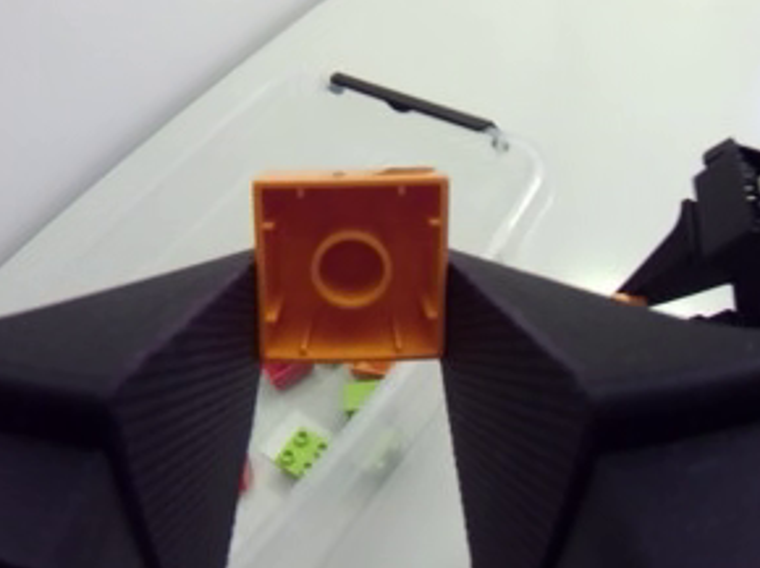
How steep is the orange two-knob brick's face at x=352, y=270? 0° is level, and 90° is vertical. 49 degrees.
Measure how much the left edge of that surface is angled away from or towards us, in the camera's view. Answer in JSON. {"direction": "none", "degrees": 0}
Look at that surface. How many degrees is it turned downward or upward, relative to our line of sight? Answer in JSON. {"direction": "down", "degrees": 13}
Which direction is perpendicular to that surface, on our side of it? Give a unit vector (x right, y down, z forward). x=0.05, y=0.25, z=-0.97
